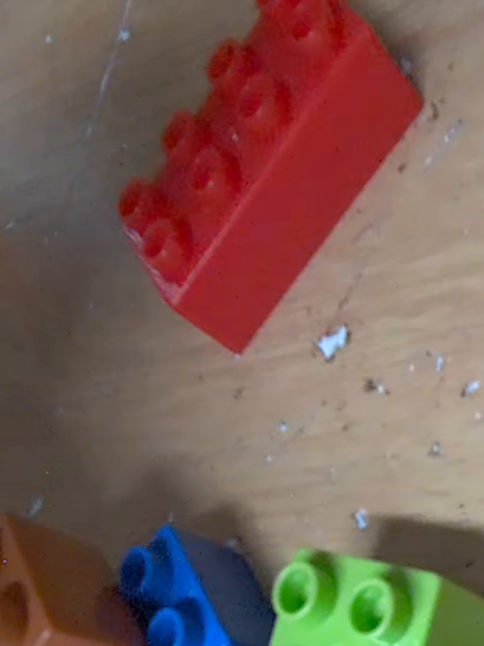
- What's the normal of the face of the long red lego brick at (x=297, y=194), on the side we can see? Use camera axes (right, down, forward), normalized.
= [0.32, 0.46, -0.83]
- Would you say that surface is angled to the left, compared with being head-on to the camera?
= no
